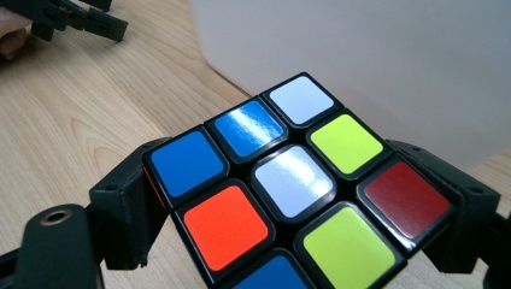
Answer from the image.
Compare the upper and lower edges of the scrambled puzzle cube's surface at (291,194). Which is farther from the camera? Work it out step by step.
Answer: Normal (right, down, forward): (-0.02, -0.52, -0.85)
Result: the upper edge
